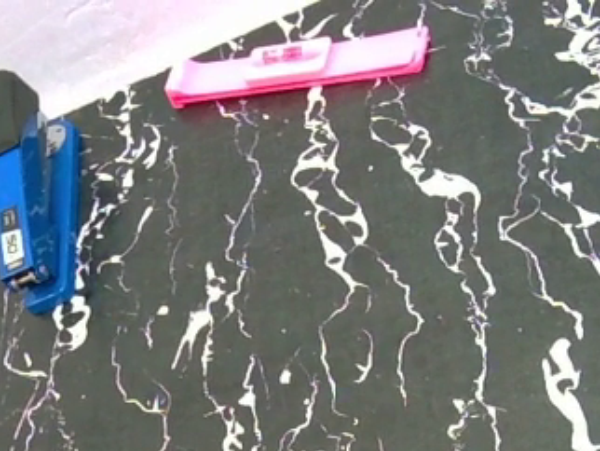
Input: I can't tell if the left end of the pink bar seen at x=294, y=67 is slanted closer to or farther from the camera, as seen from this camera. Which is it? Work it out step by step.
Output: Ends: left x=165, y=87; right x=428, y=48
Axis, right to left (right, down, forward): x=-0.93, y=0.04, z=0.37
Result: Farther.
